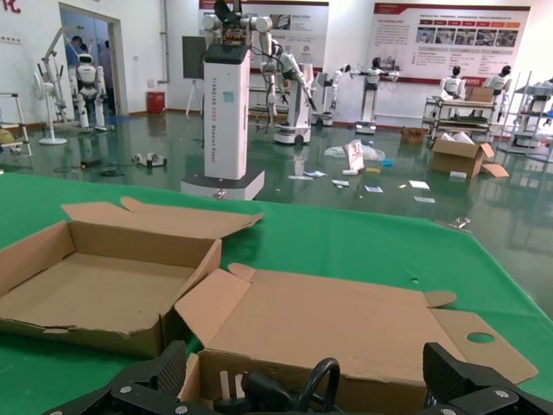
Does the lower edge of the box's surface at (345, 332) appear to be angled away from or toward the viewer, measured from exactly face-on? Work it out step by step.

Normal (right, down, forward): (0.07, -0.99, -0.14)
Result: Toward.

